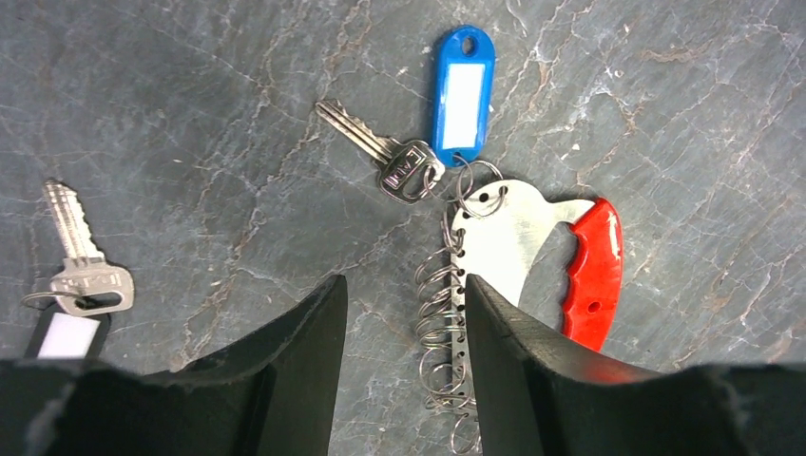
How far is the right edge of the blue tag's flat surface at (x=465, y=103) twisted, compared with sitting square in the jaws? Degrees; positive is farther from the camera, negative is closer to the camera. 17
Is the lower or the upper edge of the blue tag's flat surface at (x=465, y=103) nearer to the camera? the upper edge
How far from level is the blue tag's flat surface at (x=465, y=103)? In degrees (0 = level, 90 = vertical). 6°
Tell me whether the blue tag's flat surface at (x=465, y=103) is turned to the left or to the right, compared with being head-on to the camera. to the right
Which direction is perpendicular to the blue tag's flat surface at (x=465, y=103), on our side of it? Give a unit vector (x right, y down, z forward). [0.29, 0.46, -0.84]
